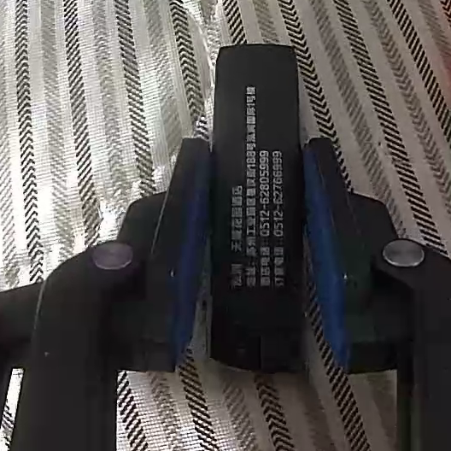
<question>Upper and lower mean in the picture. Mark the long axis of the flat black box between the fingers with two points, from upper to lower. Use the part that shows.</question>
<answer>255,43 and 255,374</answer>
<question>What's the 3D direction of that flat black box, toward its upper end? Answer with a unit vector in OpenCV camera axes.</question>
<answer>x=0.02, y=-0.98, z=0.20</answer>
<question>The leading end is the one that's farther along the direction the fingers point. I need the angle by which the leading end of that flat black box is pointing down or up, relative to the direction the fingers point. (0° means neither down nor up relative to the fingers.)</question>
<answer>41 degrees up.</answer>
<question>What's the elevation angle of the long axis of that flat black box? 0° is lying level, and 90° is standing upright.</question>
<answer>3 degrees.</answer>
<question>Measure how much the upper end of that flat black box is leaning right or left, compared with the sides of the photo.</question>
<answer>0 degrees.</answer>
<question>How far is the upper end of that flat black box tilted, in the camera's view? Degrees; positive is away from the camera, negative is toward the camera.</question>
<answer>15</answer>
